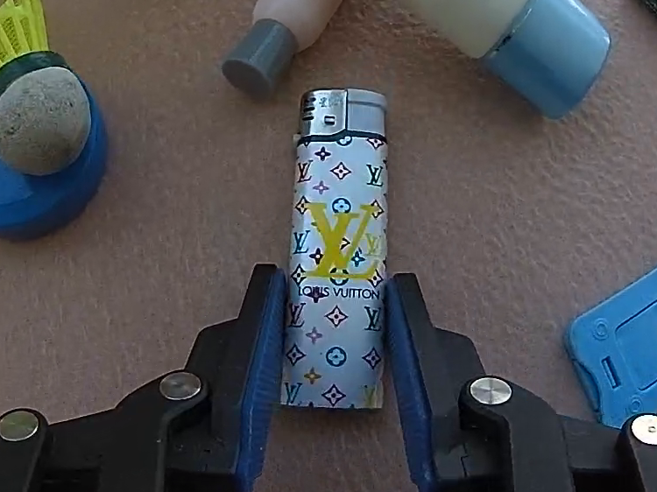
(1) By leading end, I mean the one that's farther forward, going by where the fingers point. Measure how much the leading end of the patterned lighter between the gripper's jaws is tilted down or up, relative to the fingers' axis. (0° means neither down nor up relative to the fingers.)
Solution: up by 47 degrees
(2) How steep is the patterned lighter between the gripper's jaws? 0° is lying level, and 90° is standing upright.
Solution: 0 degrees
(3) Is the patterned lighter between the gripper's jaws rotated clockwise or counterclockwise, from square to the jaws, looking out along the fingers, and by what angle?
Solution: clockwise by 4 degrees
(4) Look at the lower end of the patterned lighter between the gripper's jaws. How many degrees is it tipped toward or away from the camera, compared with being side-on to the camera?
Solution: toward the camera by 18 degrees
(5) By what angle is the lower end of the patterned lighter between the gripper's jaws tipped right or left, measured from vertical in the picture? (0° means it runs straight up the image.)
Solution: left by 3 degrees
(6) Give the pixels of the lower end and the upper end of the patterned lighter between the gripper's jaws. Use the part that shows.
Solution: 326,409 and 344,89
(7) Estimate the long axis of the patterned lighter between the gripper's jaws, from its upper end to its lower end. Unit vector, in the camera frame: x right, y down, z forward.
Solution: (-0.06, 0.96, -0.28)
